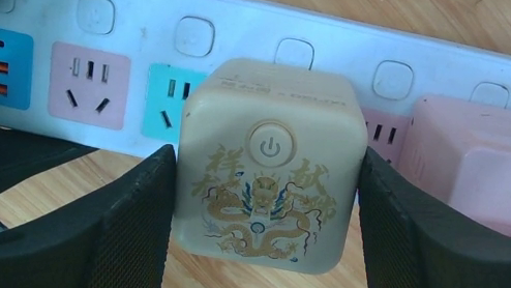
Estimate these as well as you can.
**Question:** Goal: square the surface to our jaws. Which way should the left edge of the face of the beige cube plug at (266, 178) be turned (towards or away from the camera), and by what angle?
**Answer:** turn it towards the camera by 1°

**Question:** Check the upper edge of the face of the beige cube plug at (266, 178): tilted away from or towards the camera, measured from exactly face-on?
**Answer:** towards the camera

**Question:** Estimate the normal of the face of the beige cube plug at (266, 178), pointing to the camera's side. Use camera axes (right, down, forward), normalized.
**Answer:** (-0.09, 0.31, -0.95)

